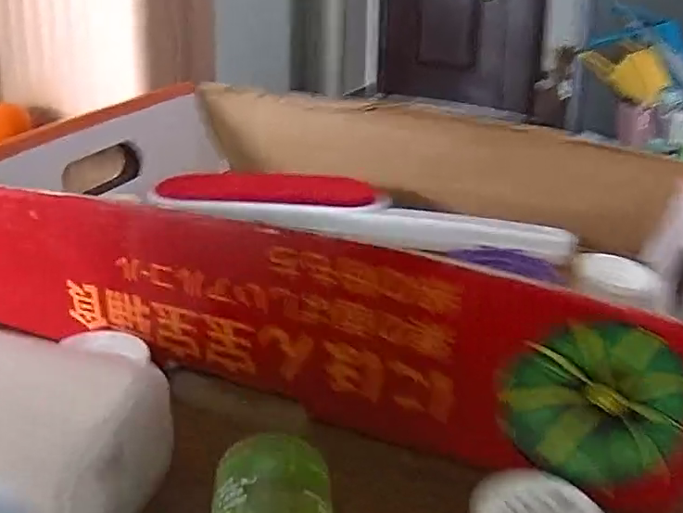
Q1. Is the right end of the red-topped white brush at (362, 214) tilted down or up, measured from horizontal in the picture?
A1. down

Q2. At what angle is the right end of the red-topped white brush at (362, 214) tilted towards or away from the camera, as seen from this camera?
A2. towards by 1°

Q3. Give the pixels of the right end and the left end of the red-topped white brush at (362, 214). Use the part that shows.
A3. (574, 256) and (148, 186)

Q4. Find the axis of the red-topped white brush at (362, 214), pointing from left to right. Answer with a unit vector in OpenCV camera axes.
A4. x=0.99, y=0.16, z=-0.03

